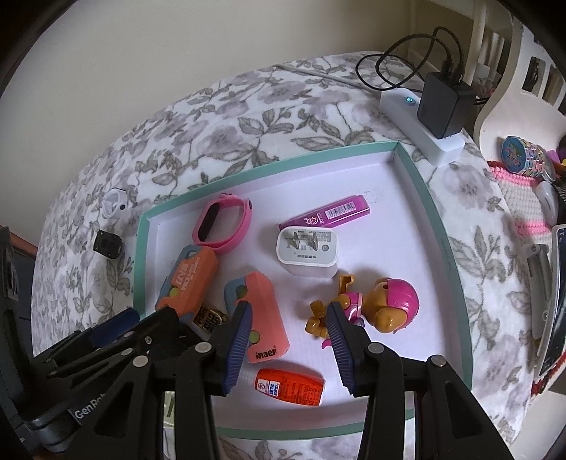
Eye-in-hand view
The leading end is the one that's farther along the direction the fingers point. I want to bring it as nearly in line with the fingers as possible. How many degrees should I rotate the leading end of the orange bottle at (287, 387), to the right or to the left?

Turn it to the right by 72°

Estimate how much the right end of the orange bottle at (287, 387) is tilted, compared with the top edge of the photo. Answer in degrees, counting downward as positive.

16

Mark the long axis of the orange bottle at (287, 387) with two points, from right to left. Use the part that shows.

(322, 395) and (253, 376)

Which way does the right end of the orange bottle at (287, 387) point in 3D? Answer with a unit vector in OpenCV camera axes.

(0.94, 0.13, -0.30)

